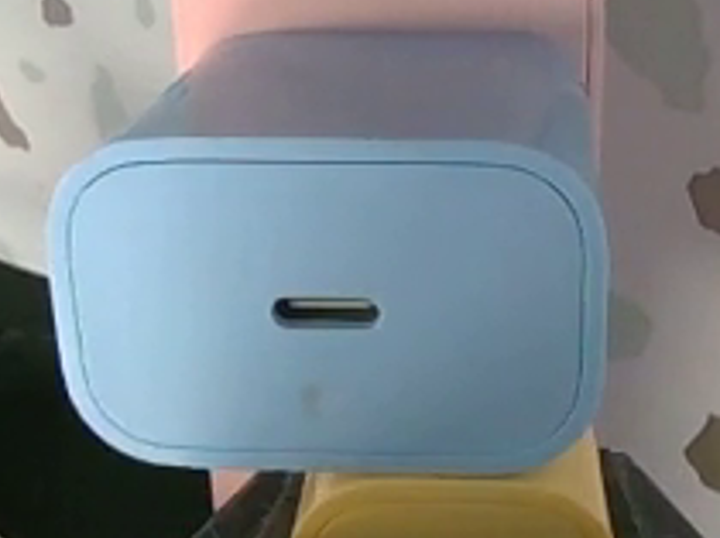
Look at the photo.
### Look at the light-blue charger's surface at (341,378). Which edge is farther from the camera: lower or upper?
lower

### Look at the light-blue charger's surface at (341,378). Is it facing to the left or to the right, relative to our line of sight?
left

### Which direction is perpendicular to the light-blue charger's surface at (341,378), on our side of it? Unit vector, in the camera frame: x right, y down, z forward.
x=-0.14, y=0.34, z=-0.93

